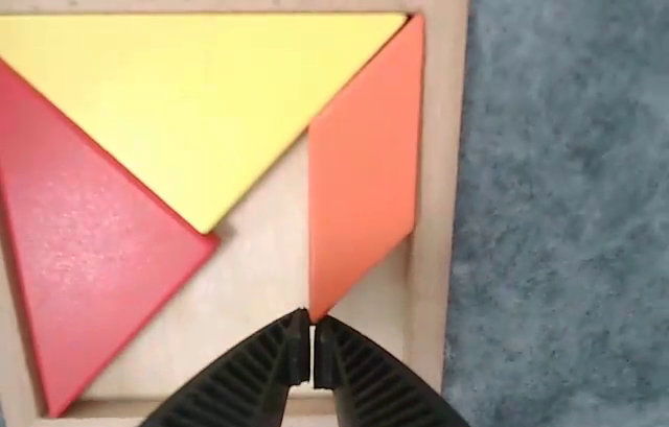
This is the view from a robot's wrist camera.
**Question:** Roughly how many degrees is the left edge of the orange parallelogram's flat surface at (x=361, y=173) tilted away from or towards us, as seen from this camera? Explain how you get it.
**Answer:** Normal (right, down, forward): (0.04, 0.18, -0.98)
Result: 5° towards

